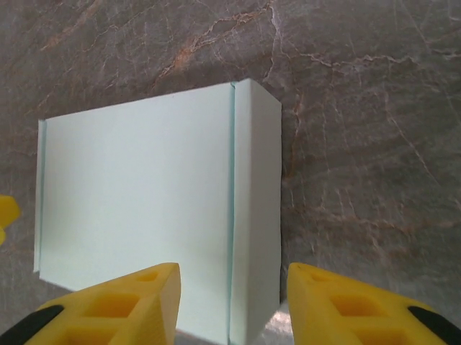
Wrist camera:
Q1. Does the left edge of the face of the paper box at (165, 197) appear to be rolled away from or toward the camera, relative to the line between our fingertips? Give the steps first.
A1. Normal (right, down, forward): x=-0.51, y=-0.03, z=-0.86
Line between the fingertips: x=1.00, y=0.00, z=-0.01
Result: away from the camera

